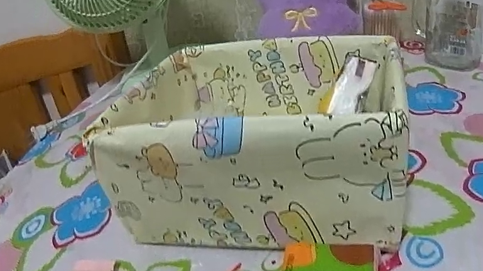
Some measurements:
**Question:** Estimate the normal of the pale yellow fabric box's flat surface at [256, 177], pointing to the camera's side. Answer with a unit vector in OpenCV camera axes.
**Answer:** x=-0.25, y=0.54, z=-0.81

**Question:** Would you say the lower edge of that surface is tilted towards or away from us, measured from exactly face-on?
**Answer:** Away.

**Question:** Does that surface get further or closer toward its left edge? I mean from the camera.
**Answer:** Further.

